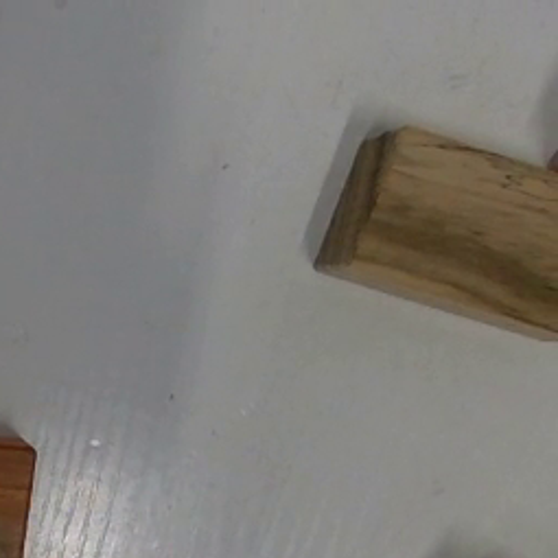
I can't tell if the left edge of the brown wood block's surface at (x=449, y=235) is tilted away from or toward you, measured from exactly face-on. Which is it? Toward me.
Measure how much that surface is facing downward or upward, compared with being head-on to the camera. 1° downward.
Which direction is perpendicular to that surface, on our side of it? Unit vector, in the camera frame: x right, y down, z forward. (0.41, 0.04, -0.91)
